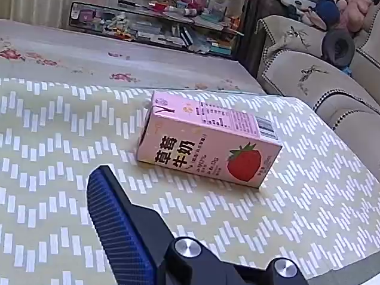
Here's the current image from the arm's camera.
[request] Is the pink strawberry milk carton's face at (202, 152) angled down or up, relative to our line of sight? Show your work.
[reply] Normal (right, down, forward): (0.08, 0.54, -0.84)
Result: down
